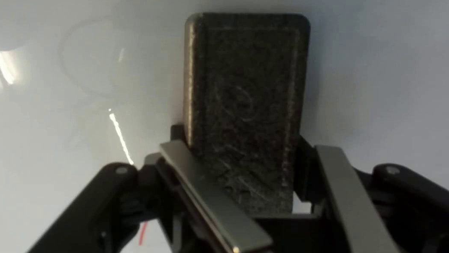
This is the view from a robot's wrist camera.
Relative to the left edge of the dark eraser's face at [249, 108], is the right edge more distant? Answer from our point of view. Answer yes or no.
yes
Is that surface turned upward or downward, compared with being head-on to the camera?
down
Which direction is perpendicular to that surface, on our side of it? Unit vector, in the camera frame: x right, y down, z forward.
(0.16, 0.31, -0.94)
